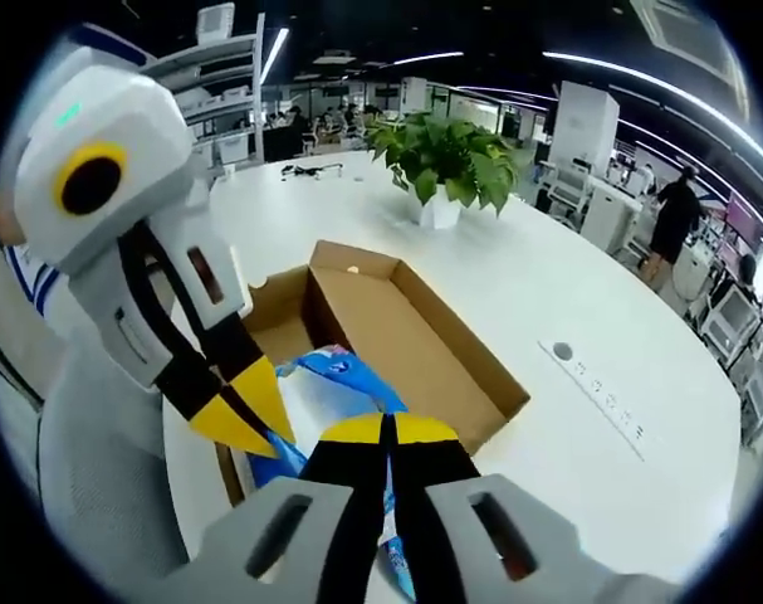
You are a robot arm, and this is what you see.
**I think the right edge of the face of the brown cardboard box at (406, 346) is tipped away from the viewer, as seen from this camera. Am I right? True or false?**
true

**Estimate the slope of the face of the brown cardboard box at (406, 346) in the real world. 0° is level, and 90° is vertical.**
30 deg

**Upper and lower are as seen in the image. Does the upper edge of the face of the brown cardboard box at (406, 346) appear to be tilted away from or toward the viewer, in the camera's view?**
away

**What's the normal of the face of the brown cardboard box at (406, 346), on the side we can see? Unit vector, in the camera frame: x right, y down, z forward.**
(0.47, -0.78, -0.41)

